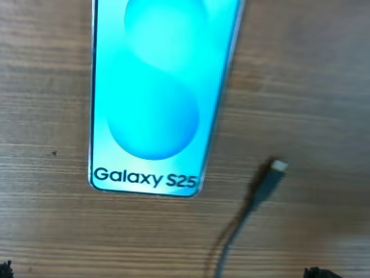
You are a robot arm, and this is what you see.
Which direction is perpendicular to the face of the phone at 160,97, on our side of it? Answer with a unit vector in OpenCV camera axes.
x=0.10, y=0.40, z=-0.91
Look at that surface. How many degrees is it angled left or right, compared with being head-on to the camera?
2° right
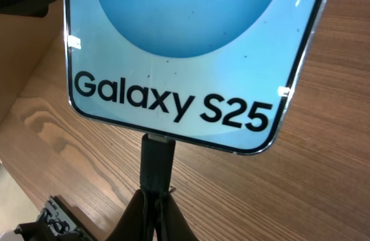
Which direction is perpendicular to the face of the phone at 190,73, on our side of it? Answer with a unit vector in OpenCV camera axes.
x=-0.13, y=0.34, z=-0.93
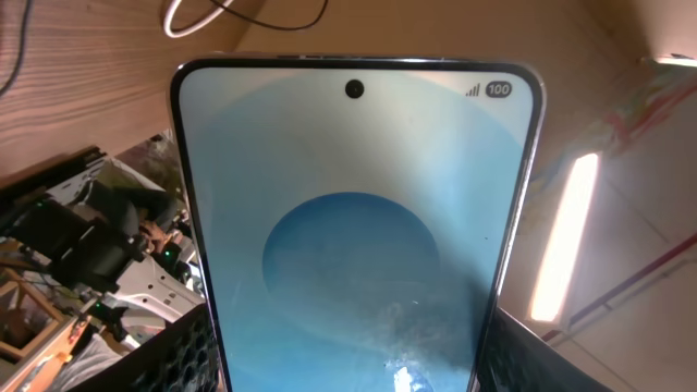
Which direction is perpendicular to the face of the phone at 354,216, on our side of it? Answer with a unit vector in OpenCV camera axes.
x=-0.04, y=0.36, z=-0.93
